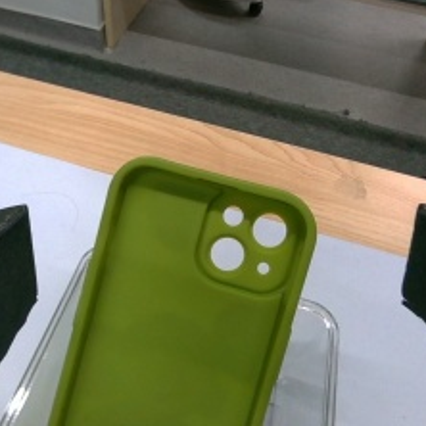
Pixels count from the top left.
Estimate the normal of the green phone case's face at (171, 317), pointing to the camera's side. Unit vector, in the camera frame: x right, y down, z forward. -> (0.00, 0.01, -1.00)
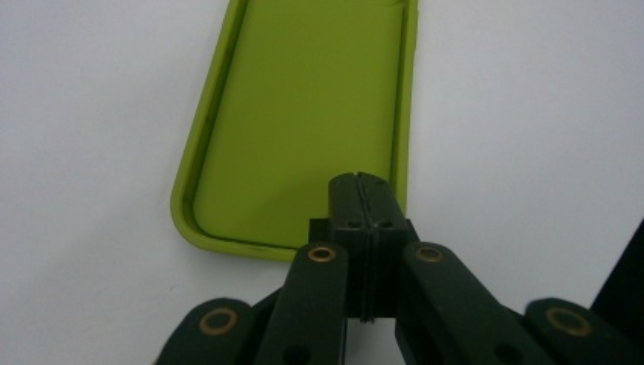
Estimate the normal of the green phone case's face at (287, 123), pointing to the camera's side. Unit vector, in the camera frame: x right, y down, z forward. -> (0.04, -0.28, -0.96)
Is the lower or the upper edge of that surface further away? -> The upper edge
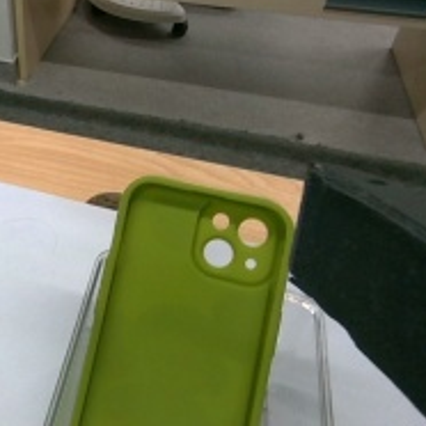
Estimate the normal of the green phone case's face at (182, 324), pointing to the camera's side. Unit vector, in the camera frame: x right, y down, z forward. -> (0.14, -0.09, -0.99)
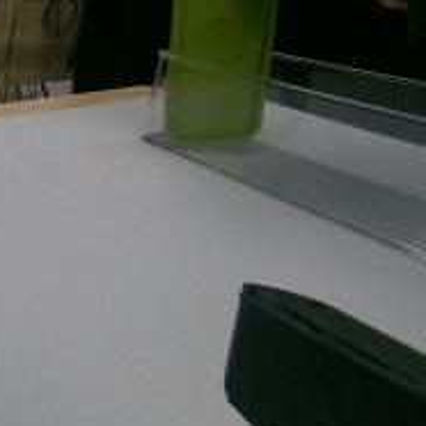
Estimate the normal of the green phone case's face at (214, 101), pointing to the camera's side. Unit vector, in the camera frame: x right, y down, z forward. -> (-0.52, 0.21, -0.83)
